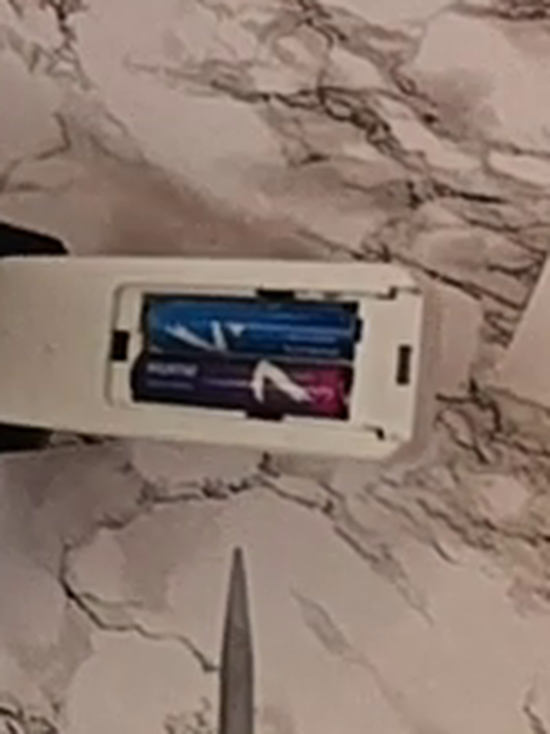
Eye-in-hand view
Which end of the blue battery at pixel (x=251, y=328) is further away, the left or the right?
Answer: left
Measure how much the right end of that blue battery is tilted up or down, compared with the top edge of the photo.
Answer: 2° down
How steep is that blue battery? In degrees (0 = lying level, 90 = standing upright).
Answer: 4°
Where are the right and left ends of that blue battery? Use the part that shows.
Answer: (x=358, y=332) and (x=144, y=324)
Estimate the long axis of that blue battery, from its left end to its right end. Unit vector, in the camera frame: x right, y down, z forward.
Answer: (0.93, 0.05, -0.36)
